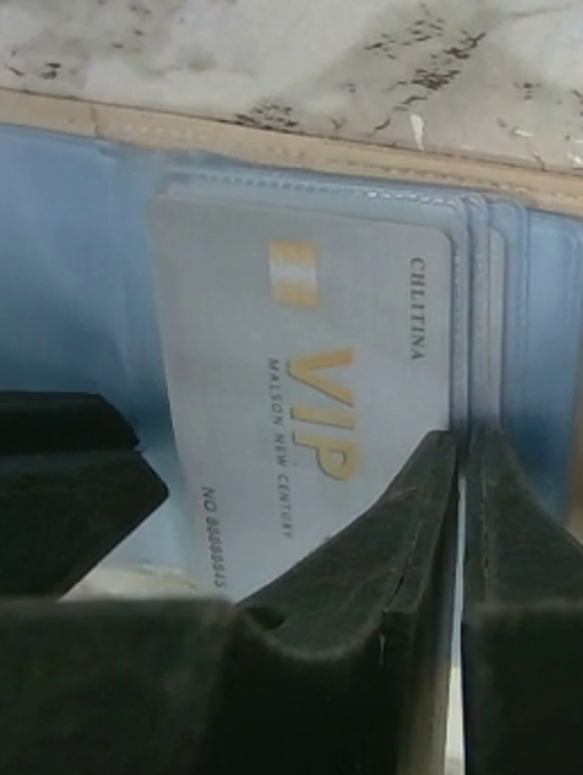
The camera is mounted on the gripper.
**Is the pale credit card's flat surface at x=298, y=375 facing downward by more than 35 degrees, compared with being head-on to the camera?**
no

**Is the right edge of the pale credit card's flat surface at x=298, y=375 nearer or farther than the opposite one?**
nearer

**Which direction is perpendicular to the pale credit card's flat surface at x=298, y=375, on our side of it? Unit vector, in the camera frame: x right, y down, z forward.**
[-0.46, 0.42, -0.79]

